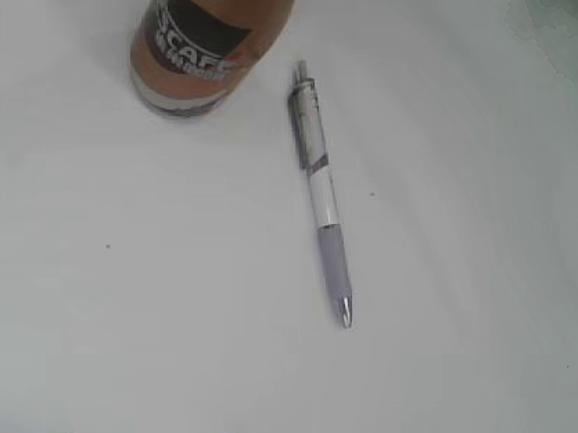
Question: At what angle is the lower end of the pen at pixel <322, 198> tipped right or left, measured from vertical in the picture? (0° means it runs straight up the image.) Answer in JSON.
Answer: {"direction": "right", "degrees": 11}

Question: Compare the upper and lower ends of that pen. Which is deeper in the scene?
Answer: upper

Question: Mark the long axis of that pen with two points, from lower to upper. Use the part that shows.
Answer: <347, 327> and <297, 62>

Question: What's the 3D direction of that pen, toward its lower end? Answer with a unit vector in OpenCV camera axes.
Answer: [0.19, 0.96, -0.20]

